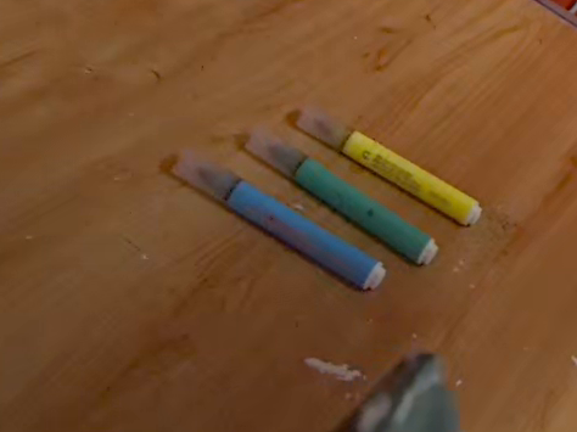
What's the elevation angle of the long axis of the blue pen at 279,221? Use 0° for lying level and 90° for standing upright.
3°
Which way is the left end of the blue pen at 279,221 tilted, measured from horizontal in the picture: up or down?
up
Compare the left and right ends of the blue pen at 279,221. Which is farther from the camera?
left
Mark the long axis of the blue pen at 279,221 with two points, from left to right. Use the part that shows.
173,155 and 379,282
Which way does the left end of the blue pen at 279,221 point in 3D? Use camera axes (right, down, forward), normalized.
x=-0.77, y=-0.53, z=0.35
